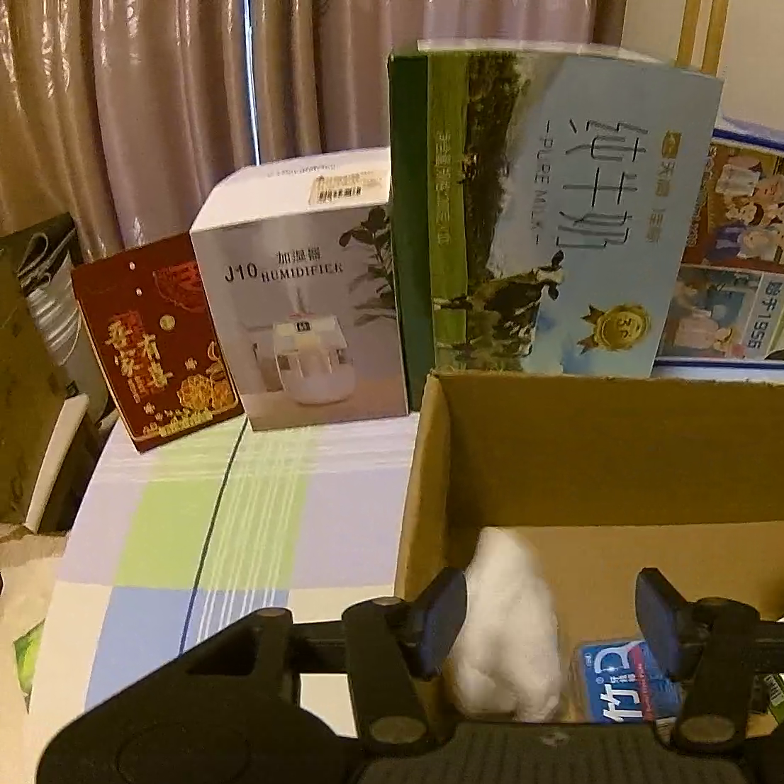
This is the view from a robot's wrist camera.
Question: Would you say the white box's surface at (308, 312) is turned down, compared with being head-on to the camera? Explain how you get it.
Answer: Normal (right, down, forward): x=0.01, y=0.65, z=-0.76
Result: yep

